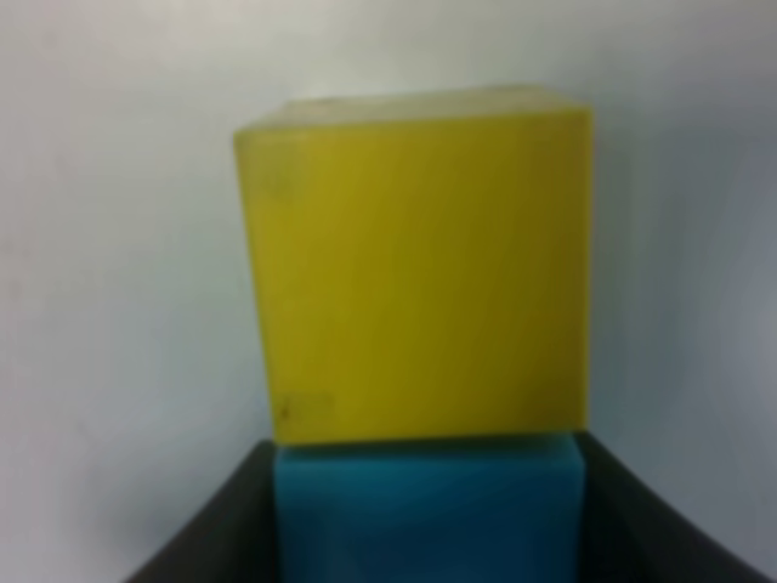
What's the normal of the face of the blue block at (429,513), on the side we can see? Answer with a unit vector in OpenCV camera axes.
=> (0.00, 0.31, -0.95)
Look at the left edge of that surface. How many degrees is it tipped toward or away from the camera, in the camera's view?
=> toward the camera by 3 deg
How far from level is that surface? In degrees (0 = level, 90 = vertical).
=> 1 deg
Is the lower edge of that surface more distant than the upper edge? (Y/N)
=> Y
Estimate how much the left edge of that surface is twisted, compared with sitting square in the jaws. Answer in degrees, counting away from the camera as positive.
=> 2
